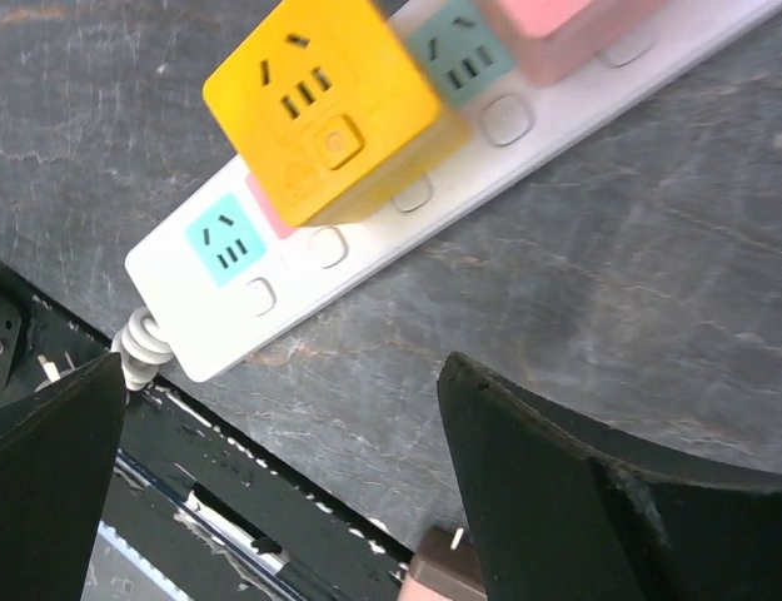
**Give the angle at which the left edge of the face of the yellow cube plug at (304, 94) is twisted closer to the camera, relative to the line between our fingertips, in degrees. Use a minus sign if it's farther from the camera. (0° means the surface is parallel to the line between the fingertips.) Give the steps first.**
Normal (right, down, forward): x=-0.26, y=0.14, z=-0.95
Line between the fingertips: x=0.98, y=0.00, z=0.19
Result: -26

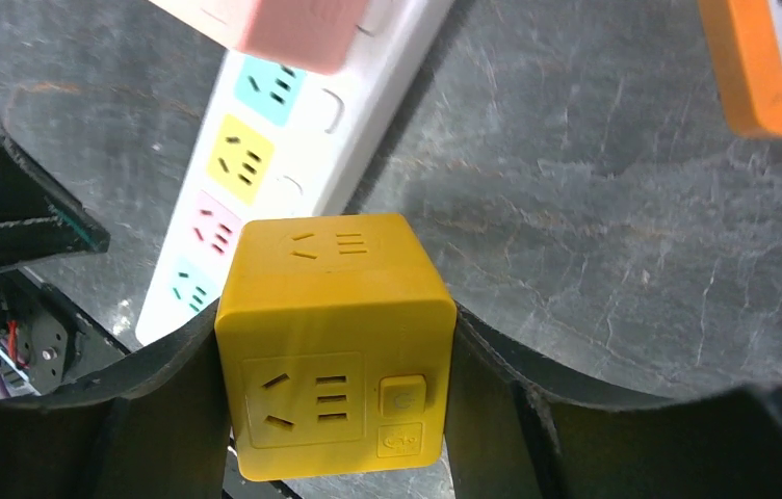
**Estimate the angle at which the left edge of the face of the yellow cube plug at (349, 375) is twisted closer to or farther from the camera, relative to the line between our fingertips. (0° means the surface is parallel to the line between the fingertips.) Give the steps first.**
Normal (right, down, forward): x=0.19, y=0.37, z=-0.91
Line between the fingertips: x=0.99, y=0.00, z=0.10
Result: 6 degrees closer

